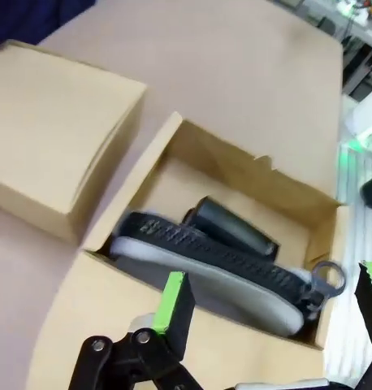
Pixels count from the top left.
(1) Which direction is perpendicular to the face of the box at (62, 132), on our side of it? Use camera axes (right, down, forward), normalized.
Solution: x=0.19, y=-0.48, z=-0.86
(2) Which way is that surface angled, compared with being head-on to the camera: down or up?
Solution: up
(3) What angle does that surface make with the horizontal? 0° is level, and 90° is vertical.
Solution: 2°
